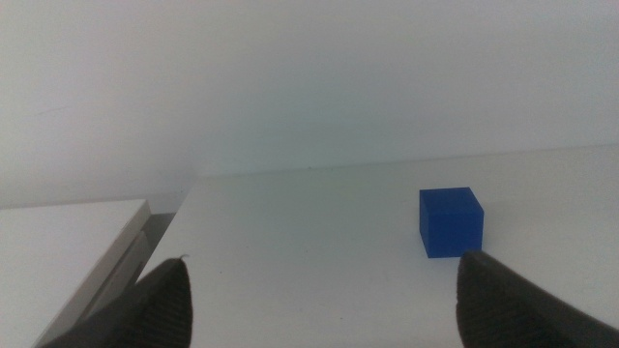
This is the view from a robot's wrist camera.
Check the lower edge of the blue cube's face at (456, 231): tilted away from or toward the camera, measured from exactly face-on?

away from the camera

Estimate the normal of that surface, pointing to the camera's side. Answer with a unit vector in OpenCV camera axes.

[-0.04, 0.47, -0.88]

